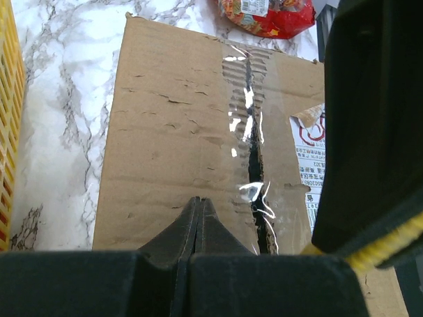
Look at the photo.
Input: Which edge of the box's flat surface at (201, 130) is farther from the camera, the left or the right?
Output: right
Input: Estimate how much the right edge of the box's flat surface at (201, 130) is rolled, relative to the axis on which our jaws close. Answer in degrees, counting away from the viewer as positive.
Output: 18
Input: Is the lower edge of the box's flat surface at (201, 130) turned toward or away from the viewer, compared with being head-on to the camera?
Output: toward
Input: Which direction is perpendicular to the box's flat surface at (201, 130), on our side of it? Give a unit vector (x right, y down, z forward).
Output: x=0.30, y=-0.42, z=-0.86
